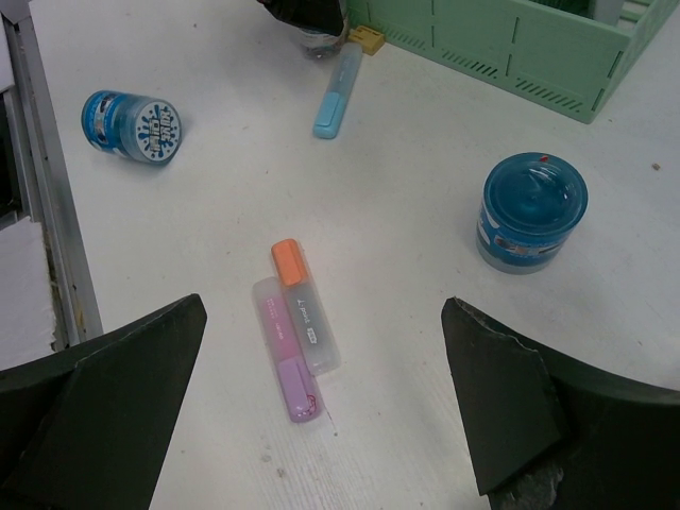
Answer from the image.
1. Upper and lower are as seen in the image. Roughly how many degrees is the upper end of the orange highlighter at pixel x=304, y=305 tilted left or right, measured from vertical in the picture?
Left by 20°
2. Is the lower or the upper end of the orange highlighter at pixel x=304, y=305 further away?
Upper
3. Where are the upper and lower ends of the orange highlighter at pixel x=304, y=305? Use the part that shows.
x=281, y=241 and x=327, y=370
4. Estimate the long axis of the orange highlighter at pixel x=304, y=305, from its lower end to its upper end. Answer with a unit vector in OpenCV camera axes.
(-0.35, -0.85, 0.38)
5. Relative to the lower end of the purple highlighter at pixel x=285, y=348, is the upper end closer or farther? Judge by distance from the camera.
Farther
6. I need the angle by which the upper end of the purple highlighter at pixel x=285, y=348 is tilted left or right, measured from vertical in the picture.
Left by 18°
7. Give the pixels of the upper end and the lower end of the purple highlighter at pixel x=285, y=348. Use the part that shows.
x=263, y=279 and x=308, y=420
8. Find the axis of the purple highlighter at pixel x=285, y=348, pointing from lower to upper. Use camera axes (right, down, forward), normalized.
(-0.35, -0.79, 0.50)
